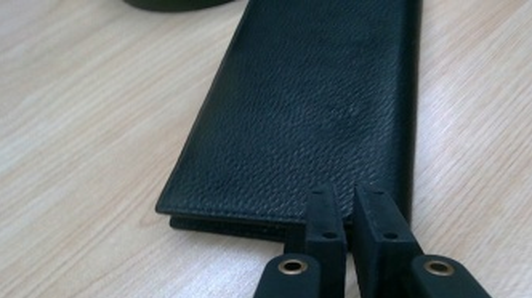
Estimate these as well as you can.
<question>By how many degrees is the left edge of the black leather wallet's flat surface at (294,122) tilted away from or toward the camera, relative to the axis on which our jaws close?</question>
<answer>Away from the camera by 7°.</answer>
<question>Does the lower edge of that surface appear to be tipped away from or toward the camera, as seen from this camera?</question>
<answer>Toward the camera.</answer>
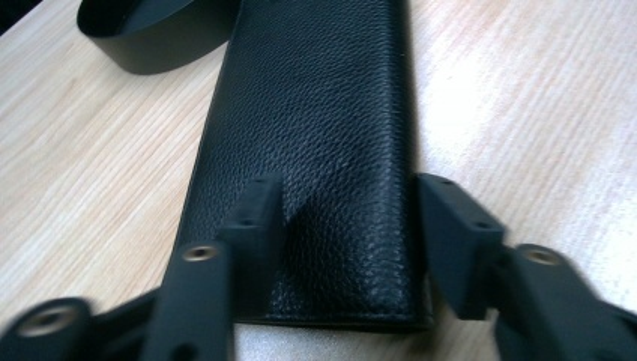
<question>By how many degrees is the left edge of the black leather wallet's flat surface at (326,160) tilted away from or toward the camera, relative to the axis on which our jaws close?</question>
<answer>Away from the camera by 21°.</answer>
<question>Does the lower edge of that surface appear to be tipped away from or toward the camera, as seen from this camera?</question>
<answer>Toward the camera.</answer>
